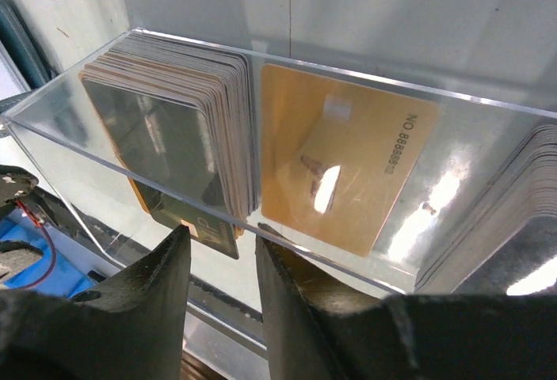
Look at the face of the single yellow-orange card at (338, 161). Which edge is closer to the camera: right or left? the right edge
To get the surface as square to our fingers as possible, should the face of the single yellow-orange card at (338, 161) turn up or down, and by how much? turn it 3° up
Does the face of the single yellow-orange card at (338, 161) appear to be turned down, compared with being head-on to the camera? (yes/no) yes
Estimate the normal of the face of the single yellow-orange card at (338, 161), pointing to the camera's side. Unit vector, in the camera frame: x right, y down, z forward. [-0.41, 0.69, -0.59]
